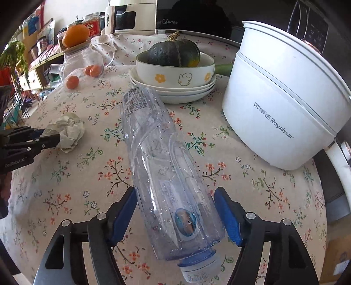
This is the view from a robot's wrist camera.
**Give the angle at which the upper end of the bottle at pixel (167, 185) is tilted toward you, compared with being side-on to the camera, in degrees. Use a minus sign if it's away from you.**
-35

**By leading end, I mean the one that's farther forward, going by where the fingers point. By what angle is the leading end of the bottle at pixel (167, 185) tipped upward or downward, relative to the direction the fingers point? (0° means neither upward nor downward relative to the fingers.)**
44° upward

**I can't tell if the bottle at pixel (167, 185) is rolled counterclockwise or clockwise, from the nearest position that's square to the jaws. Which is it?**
counterclockwise

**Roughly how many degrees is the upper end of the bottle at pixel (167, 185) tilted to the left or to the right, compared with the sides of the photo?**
21° to the left

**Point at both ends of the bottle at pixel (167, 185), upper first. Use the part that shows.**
(134, 86) and (207, 280)

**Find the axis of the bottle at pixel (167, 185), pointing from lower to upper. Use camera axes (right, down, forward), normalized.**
(-0.35, -0.75, 0.56)

